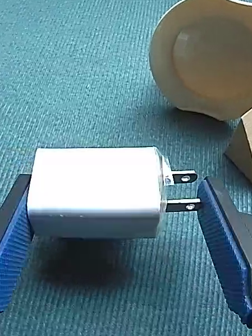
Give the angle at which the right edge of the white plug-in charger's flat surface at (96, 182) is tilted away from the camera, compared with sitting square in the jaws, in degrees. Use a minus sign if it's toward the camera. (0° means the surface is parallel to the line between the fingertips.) 0
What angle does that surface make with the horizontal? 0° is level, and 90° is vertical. 4°
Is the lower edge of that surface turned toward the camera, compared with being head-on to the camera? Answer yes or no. yes
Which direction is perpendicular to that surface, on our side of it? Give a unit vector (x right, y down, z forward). [0.03, -0.51, -0.86]
